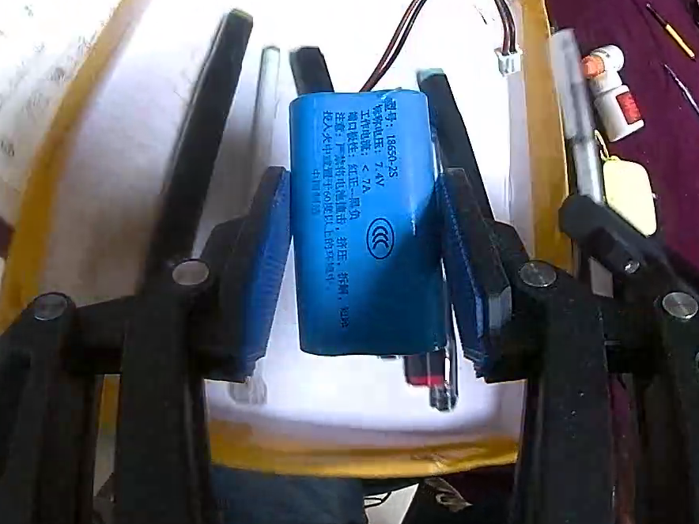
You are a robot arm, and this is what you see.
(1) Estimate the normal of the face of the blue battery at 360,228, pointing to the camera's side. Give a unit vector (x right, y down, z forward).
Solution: x=-0.10, y=0.08, z=-0.99
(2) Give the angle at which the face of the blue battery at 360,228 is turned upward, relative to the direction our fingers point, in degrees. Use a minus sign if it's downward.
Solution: 35
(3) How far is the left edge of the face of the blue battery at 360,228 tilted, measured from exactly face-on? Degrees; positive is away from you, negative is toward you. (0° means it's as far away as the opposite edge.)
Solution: 4
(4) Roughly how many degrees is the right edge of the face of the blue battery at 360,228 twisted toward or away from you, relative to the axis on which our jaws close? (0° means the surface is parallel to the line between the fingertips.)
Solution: toward me by 5 degrees
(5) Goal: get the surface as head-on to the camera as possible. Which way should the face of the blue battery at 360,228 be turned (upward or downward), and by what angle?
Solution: turn it upward by 1 degree
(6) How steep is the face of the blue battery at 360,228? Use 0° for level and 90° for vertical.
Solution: 38 degrees
